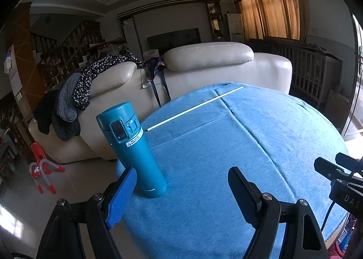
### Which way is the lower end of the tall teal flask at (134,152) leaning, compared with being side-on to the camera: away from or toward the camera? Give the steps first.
Ends: lower (161,195); upper (111,107)
Axis, upper to lower (right, down, forward): x=0.17, y=0.78, z=0.61
Result: away

